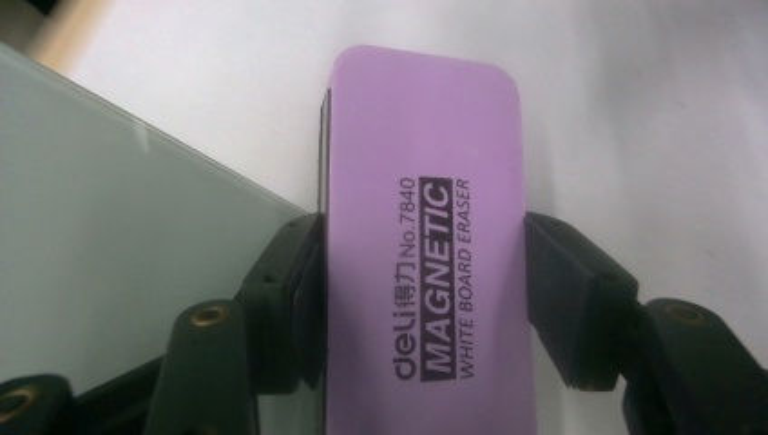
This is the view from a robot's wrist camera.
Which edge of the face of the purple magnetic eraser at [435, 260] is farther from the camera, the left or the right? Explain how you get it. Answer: Normal (right, down, forward): (0.24, -0.15, -0.96)
Result: the right edge
